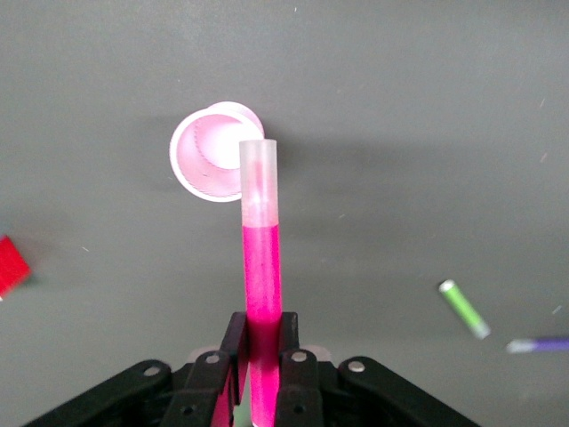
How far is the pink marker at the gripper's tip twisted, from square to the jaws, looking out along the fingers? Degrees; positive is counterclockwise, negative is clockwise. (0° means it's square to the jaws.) 0
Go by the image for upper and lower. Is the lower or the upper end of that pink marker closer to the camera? Upper
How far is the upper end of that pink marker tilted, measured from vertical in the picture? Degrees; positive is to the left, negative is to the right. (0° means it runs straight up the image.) 2
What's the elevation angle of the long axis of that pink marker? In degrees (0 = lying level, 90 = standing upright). 18°
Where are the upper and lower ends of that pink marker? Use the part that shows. [257, 140] and [267, 426]
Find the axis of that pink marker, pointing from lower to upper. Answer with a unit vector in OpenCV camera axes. (-0.02, -1.00, -0.10)
